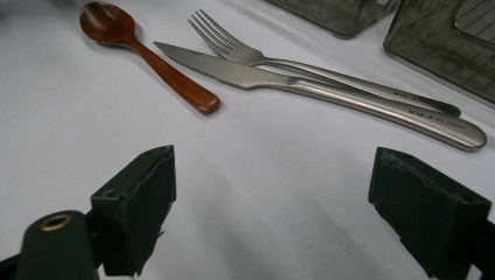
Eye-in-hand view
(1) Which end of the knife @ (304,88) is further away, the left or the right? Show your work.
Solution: Ends: right (490,134); left (153,51)
Axis, left to right (right, down, forward): x=0.90, y=0.30, z=-0.31
Result: Left
